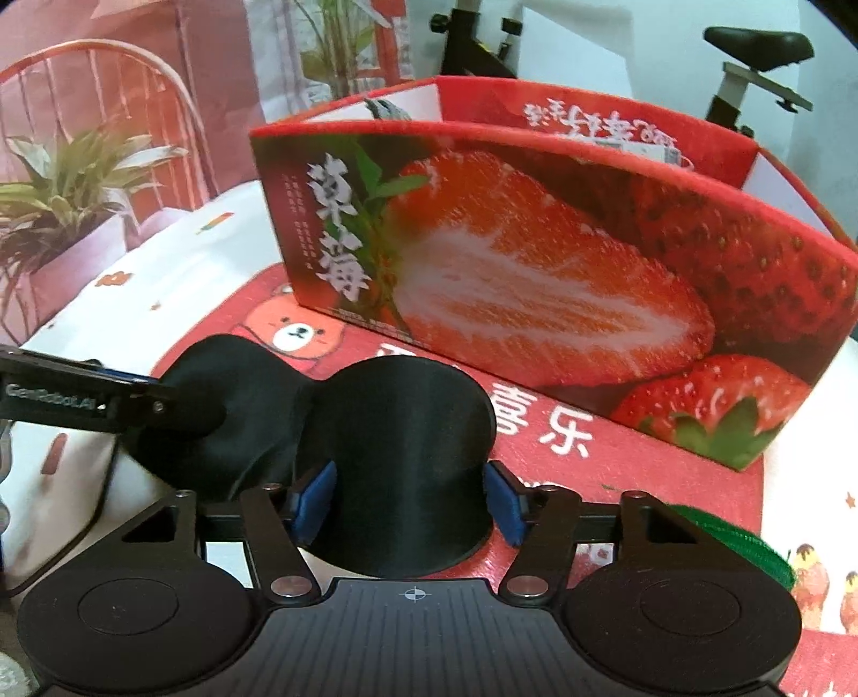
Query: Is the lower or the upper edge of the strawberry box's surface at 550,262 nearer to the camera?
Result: Upper
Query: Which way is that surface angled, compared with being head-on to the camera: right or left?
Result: Left
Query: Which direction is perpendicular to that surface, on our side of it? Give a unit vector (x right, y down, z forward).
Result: x=-0.50, y=0.61, z=-0.61
